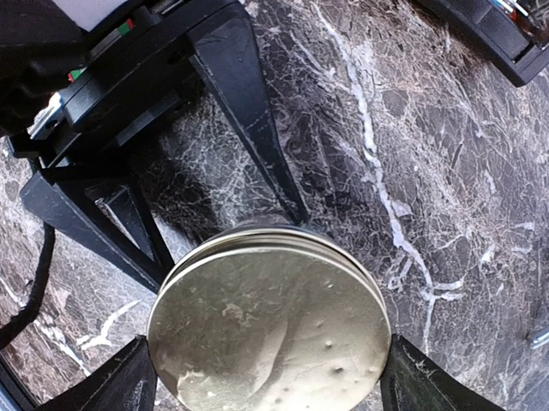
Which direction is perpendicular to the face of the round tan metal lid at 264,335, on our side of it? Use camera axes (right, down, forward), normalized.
[-0.01, 0.11, -0.99]
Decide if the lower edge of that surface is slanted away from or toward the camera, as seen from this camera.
away
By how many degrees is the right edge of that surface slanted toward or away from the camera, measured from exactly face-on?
3 degrees toward
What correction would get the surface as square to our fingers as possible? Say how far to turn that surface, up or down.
turn it 19 degrees down
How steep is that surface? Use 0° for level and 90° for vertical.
2 degrees
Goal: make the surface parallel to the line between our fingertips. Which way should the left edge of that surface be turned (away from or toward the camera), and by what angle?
turn it 2 degrees toward the camera
